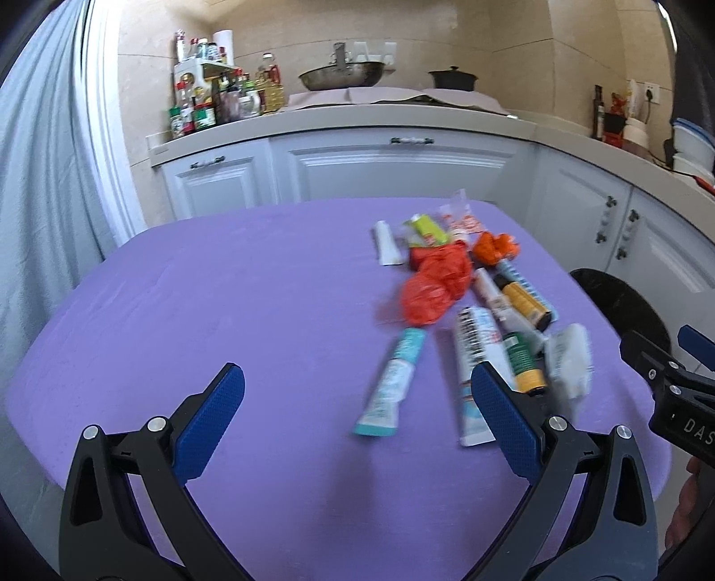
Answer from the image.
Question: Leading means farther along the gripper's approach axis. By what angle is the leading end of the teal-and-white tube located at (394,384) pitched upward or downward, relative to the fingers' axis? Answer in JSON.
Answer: {"direction": "up", "degrees": 28}

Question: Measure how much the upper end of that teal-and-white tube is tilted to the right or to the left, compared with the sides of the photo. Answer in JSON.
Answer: {"direction": "right", "degrees": 22}

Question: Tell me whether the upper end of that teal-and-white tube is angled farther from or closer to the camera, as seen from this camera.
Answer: Farther

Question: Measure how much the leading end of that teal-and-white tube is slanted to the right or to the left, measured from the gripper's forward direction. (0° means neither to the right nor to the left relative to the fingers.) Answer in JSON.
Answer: {"direction": "right", "degrees": 26}

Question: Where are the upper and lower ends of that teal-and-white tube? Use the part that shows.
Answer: (416,326) and (371,440)

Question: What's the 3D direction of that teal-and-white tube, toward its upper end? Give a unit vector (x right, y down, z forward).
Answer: x=0.39, y=-0.63, z=0.67

